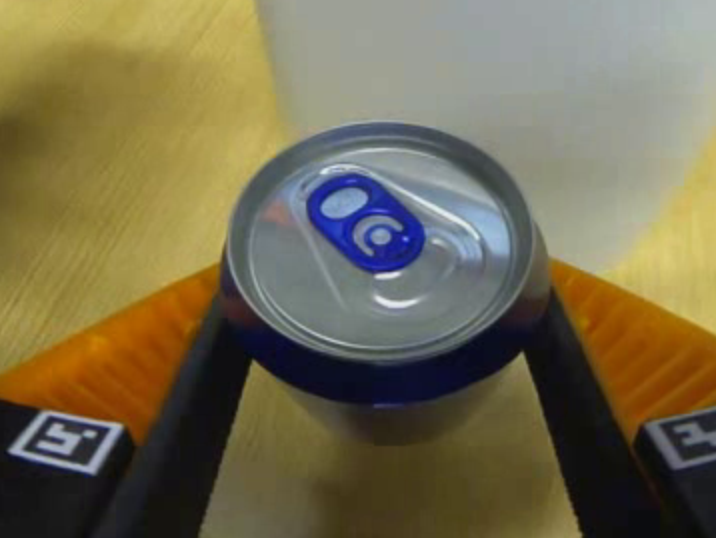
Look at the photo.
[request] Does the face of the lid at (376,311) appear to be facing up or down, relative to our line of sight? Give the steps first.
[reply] Normal (right, down, forward): x=-0.04, y=-0.26, z=-0.96
Result: Up
